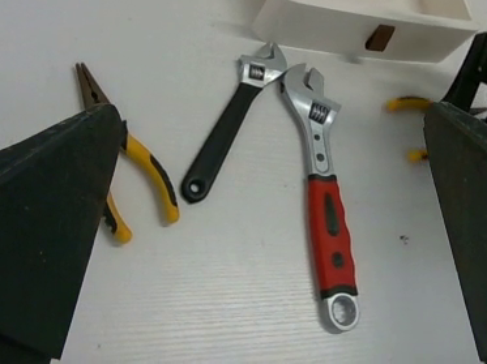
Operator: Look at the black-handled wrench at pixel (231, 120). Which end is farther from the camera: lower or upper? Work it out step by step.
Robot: Ends: lower (186, 201); upper (273, 43)
Axis, upper to lower (right, down, forward): x=-0.40, y=0.81, z=-0.42
Result: the upper end
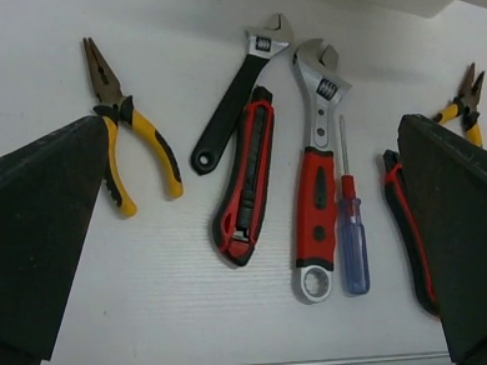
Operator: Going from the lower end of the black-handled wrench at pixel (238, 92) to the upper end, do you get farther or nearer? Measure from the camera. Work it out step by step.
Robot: Ends: upper (281, 14); lower (195, 172)
Axis, lower to upper (right, down, forward): x=0.41, y=-0.85, z=0.34
Result: farther
